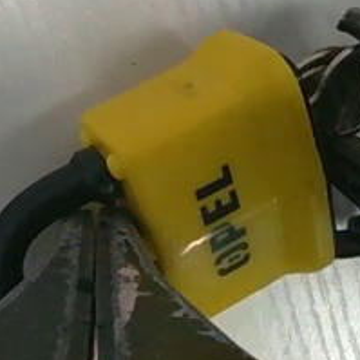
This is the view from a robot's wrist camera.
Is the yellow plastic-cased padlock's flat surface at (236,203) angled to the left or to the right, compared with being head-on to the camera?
to the right
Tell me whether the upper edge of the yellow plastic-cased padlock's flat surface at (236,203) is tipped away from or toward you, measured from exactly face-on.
toward me
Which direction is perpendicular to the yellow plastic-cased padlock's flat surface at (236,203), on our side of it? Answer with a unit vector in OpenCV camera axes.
[0.38, 0.38, -0.84]
